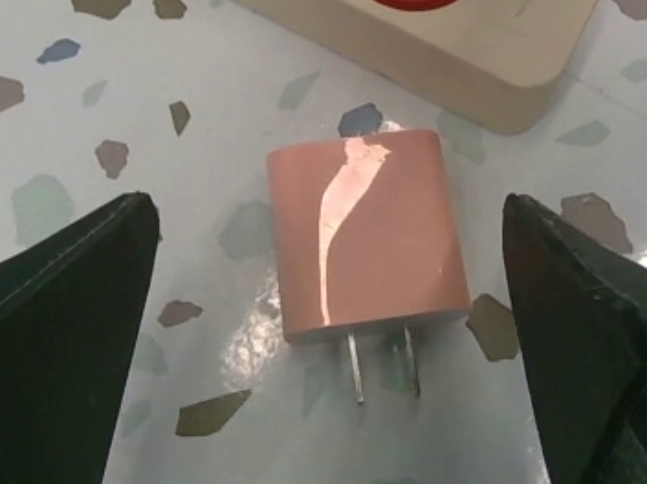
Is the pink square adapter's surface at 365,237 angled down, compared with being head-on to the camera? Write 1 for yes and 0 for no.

0

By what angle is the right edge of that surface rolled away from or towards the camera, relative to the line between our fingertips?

Towards the camera by 1 degree.

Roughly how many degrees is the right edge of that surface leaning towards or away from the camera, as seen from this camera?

0 degrees.

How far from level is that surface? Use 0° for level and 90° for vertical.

2 degrees.

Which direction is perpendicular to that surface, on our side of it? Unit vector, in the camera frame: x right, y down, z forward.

(-0.06, -0.23, -0.97)

